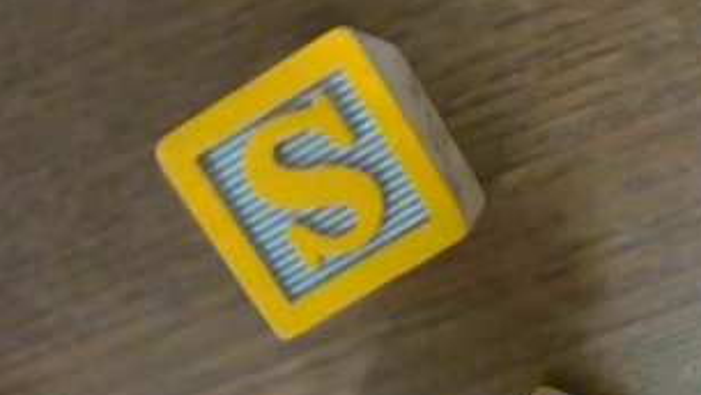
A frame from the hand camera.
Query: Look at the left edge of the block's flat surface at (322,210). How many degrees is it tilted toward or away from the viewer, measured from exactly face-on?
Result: 16 deg away from the viewer
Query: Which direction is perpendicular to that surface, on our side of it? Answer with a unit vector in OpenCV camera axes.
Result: (-0.24, 0.12, -0.96)
